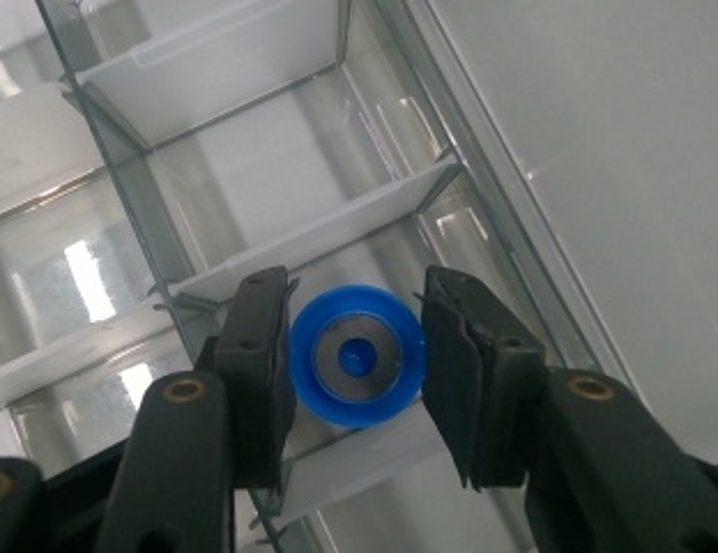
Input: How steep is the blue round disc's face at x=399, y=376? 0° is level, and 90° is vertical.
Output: 8°
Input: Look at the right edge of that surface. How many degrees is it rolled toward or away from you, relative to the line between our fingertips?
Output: 5° toward me
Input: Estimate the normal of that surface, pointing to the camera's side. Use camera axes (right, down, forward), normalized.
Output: [0.01, 0.04, -1.00]
